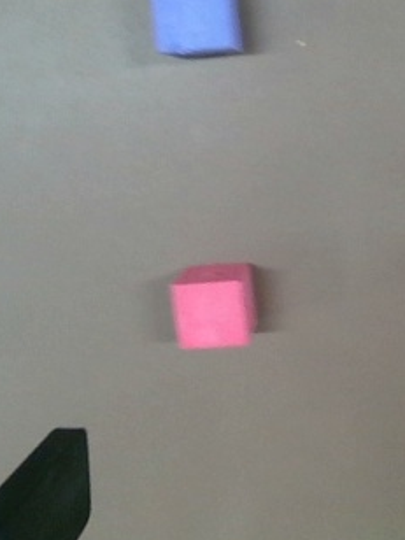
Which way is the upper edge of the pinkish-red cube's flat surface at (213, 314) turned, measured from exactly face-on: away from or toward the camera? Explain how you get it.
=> Normal (right, down, forward): [-0.19, 0.30, -0.94]
Result: toward
